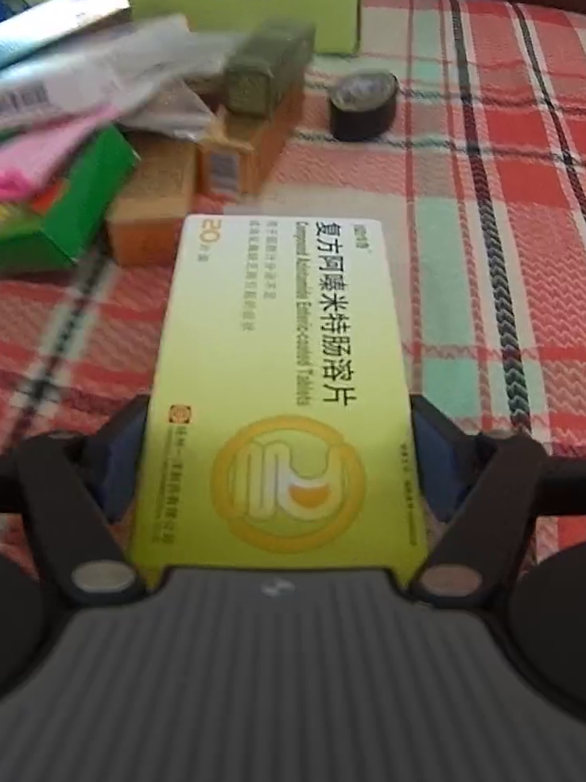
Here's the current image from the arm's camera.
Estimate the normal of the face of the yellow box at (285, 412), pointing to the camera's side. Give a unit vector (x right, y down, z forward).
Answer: x=0.03, y=-0.54, z=-0.84
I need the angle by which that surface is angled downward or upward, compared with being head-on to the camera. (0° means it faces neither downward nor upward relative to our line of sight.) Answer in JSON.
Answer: {"direction": "up", "degrees": 30}
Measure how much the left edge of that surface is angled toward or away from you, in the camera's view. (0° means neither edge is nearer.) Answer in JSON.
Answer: {"direction": "toward", "degrees": 1}
